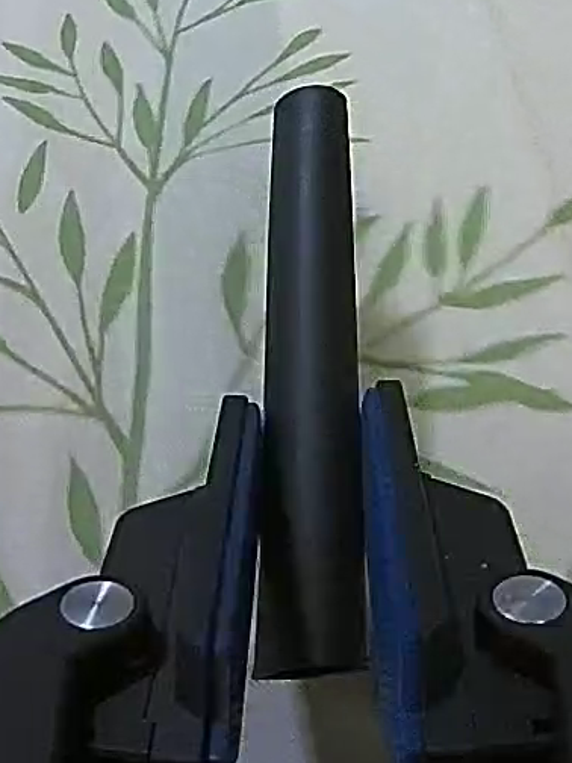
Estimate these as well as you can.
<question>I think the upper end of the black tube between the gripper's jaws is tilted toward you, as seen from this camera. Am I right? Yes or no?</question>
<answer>No.</answer>
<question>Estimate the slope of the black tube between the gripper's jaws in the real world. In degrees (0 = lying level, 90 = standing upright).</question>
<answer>1°.</answer>
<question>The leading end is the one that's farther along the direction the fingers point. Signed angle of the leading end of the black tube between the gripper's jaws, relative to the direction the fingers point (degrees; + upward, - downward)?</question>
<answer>34</answer>
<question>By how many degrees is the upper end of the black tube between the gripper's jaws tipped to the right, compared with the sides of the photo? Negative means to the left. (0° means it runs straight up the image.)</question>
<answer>-1</answer>
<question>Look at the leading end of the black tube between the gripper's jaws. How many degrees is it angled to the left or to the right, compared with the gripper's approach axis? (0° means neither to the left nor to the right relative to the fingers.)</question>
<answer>0°.</answer>
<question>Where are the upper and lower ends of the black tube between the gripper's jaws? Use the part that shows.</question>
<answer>(x=307, y=87) and (x=313, y=677)</answer>
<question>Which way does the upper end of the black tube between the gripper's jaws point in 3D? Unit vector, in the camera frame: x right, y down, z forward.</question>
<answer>(0.01, -0.87, 0.49)</answer>
